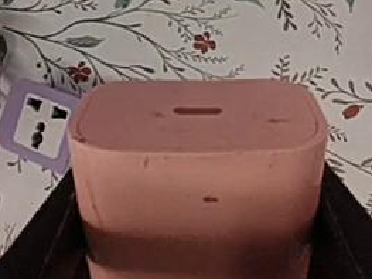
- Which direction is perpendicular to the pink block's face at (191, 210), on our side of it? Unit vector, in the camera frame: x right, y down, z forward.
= (-0.03, 0.56, -0.83)
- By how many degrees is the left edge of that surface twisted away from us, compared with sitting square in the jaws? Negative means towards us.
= 1
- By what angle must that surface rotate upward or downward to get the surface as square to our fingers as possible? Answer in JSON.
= {"turn": "down", "degrees": 15}
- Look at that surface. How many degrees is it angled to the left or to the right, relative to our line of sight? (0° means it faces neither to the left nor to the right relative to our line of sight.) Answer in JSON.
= {"direction": "left", "degrees": 2}
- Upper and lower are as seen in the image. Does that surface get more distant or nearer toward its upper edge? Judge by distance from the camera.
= Nearer.
